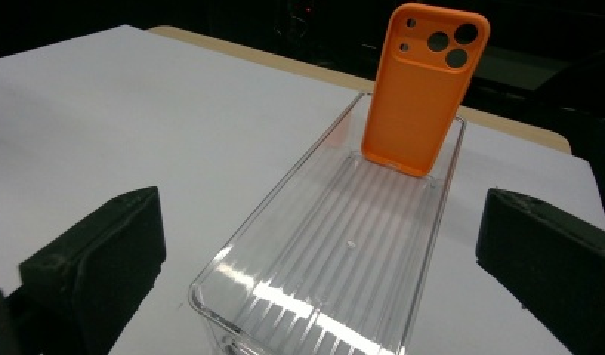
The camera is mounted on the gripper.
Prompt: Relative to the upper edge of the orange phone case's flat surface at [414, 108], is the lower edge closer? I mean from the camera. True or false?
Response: false

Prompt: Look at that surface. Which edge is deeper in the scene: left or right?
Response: left

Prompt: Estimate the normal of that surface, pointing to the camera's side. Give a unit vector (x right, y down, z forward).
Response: (-0.47, 0.54, -0.70)

